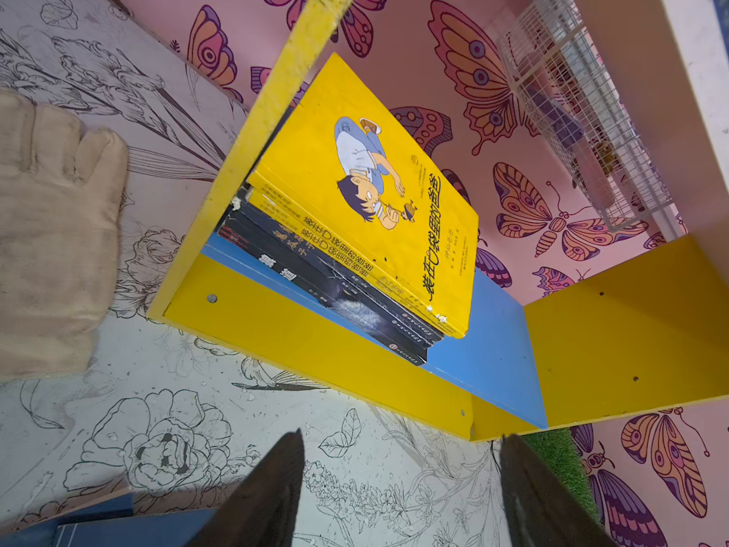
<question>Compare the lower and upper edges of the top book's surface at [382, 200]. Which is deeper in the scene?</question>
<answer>upper</answer>
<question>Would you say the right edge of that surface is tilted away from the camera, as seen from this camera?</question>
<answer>yep</answer>
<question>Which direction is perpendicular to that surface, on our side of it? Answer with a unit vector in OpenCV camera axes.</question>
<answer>x=0.61, y=-0.27, z=-0.74</answer>
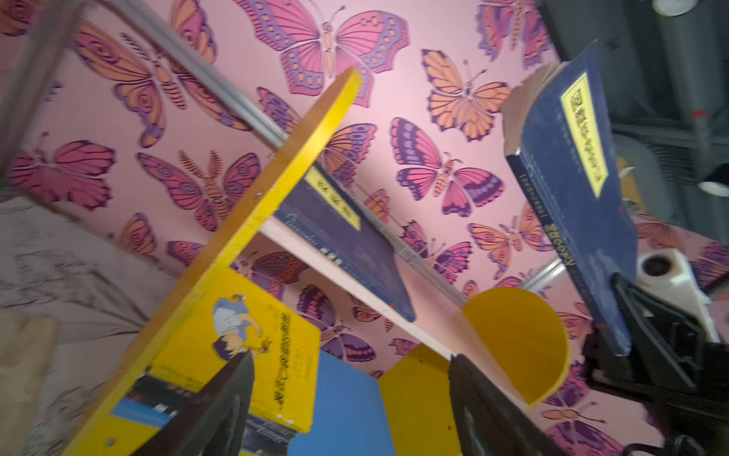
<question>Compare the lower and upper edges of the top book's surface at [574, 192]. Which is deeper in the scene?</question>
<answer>upper</answer>
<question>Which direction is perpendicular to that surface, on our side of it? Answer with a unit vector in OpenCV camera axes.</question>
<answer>x=0.56, y=-0.08, z=-0.83</answer>
